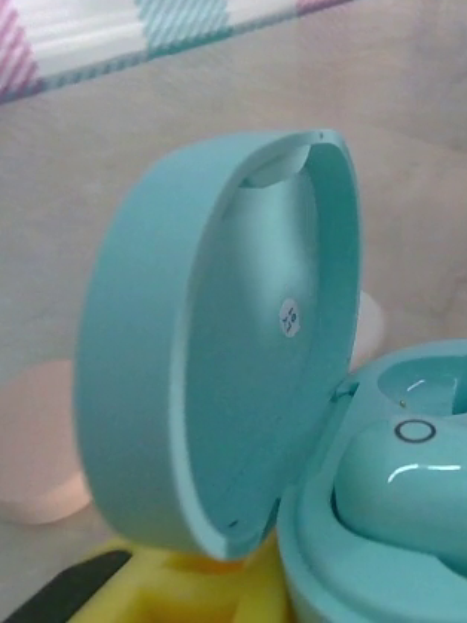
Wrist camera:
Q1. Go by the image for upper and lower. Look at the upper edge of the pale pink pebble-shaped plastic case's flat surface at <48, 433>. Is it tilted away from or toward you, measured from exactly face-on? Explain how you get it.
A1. Normal (right, down, forward): [-0.10, -0.65, -0.76]
Result: Away.

